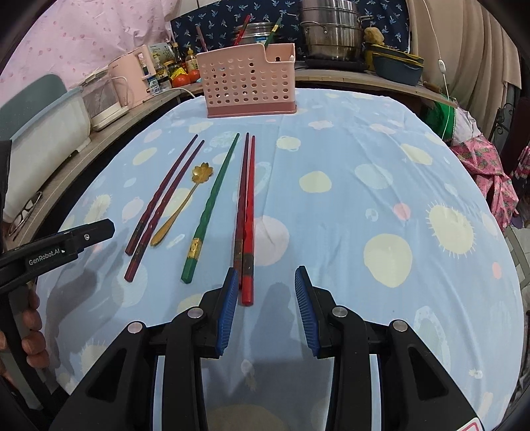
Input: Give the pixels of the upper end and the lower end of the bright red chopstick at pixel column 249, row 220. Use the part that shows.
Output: column 253, row 135 and column 247, row 305
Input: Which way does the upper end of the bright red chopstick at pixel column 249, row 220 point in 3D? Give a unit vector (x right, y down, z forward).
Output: x=-0.02, y=-0.73, z=0.69
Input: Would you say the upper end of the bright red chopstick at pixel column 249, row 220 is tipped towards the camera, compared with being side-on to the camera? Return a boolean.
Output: false
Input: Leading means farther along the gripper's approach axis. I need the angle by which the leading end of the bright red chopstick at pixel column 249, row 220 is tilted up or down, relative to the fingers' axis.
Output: 34° up
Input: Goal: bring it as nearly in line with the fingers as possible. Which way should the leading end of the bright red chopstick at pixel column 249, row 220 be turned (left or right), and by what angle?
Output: turn it 2° right
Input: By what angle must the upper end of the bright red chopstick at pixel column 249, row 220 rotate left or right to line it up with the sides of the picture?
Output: turn it 2° left
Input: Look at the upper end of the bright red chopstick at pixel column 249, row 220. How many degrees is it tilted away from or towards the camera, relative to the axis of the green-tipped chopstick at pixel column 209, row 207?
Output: 1° away
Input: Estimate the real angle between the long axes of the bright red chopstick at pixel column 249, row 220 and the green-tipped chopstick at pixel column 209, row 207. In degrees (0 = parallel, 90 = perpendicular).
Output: 5°
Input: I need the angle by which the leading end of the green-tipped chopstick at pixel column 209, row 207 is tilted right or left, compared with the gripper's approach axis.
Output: 5° right
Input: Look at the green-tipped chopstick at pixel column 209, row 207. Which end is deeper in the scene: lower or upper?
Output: upper
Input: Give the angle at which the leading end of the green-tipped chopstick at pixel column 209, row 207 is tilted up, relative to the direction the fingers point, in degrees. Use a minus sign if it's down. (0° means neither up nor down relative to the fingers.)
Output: 34
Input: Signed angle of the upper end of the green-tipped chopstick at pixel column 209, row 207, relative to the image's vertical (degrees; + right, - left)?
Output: 20
